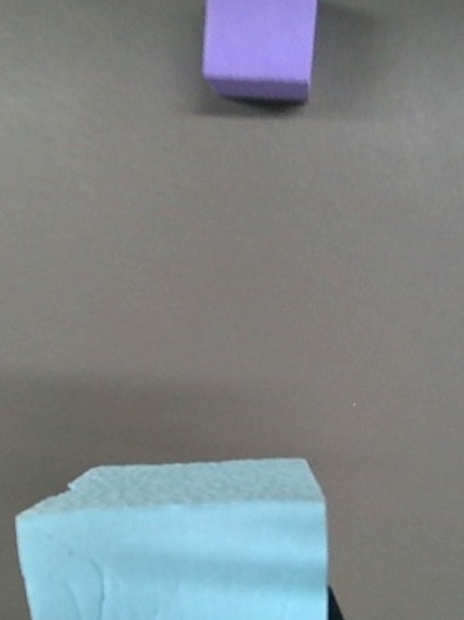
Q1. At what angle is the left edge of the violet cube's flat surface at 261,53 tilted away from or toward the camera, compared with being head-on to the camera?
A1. 5 degrees away

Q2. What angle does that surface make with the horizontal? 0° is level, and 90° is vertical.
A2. 2 degrees

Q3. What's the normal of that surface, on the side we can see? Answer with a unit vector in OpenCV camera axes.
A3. (-0.12, 0.14, -0.98)

